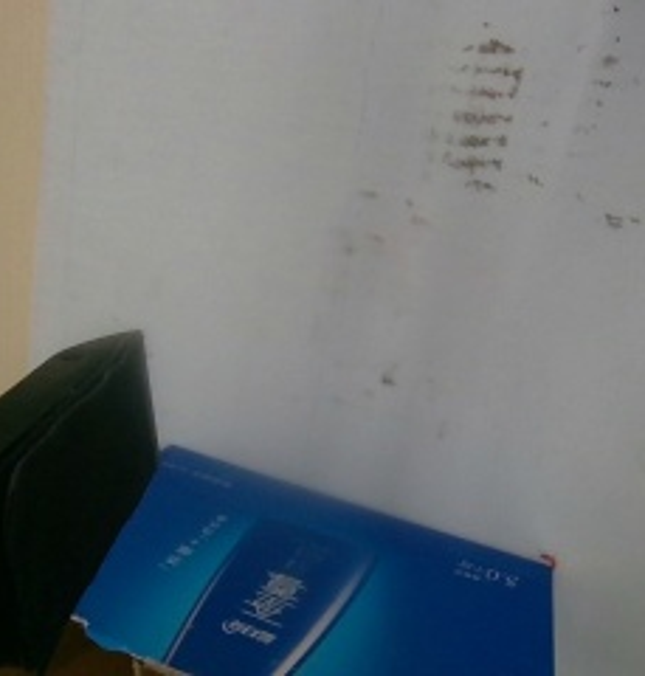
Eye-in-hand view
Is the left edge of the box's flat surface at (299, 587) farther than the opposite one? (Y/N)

N

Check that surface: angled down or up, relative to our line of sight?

up

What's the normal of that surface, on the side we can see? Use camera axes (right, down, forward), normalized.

x=0.18, y=-0.95, z=-0.24

